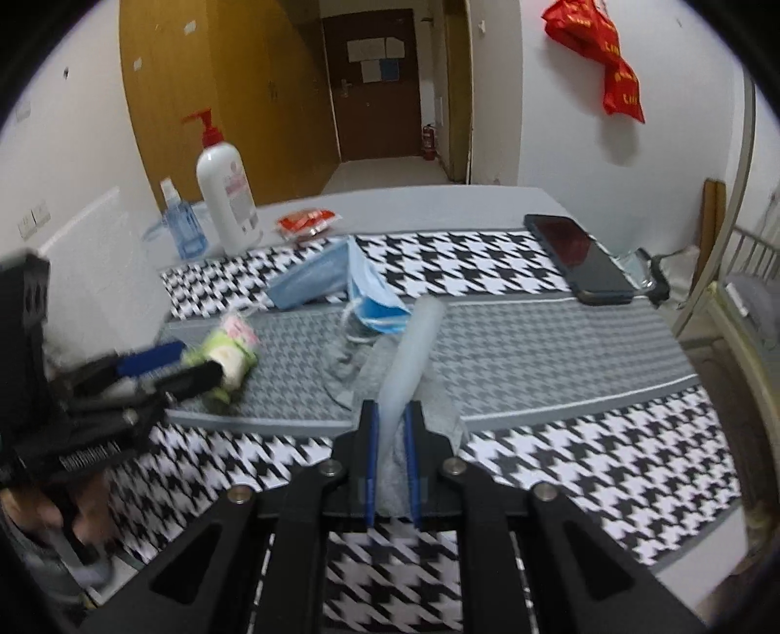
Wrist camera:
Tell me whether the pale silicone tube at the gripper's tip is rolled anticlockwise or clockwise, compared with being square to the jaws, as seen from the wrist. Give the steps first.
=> Ends: upper (435, 298); lower (371, 460)
Axis, lower to upper (right, down, forward): (0.37, -0.83, 0.43)
Fingers: (0.00, -0.21, 0.98)
Result: Clockwise.
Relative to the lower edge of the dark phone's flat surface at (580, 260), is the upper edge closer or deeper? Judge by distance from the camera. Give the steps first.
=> Normal (right, down, forward): (-0.10, -0.71, -0.69)
Result: Deeper.
